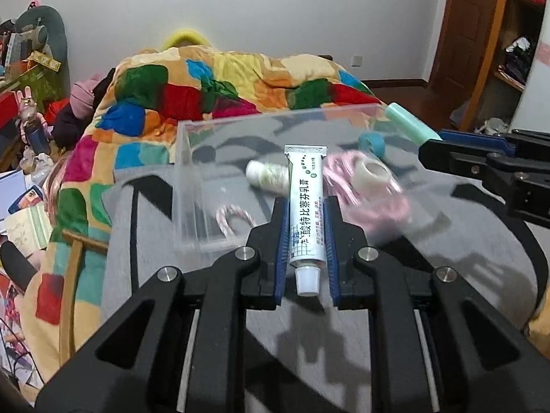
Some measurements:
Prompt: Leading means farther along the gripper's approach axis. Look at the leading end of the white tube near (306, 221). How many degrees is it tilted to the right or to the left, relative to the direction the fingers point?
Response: to the left by 1°

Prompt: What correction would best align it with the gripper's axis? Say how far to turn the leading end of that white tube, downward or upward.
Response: turn it downward by 30°

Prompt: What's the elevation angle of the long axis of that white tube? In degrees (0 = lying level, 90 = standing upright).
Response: 13°

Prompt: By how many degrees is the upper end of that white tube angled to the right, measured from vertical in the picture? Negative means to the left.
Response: -1

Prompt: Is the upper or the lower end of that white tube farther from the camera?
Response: the upper end

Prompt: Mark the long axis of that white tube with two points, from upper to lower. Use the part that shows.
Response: (305, 145) and (308, 297)

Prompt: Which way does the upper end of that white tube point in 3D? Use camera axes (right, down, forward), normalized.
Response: (0.06, -0.86, 0.50)

